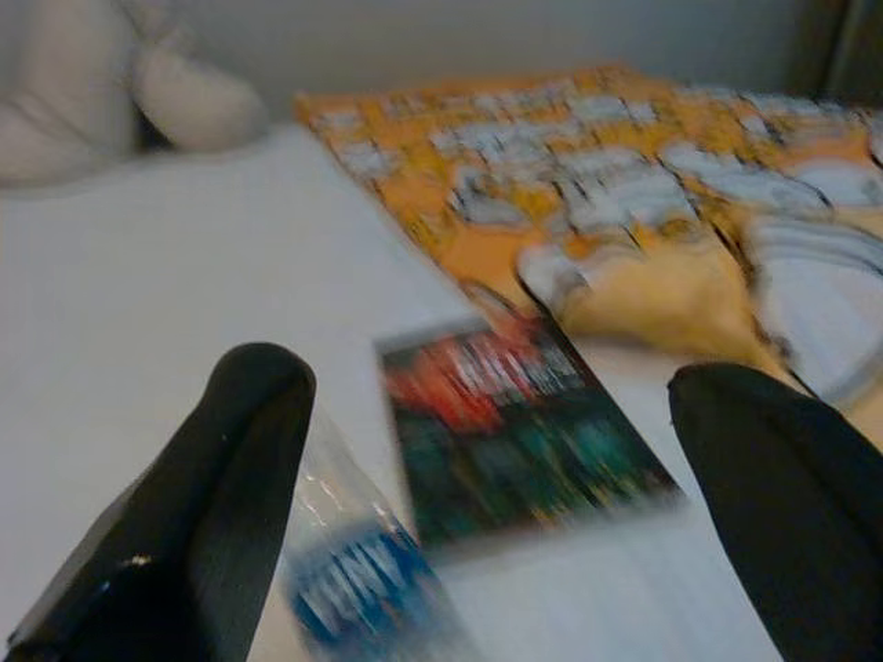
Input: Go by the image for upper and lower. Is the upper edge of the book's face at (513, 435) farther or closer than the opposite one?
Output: Farther
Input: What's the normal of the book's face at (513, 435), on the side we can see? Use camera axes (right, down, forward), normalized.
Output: x=-0.10, y=-0.83, z=-0.54
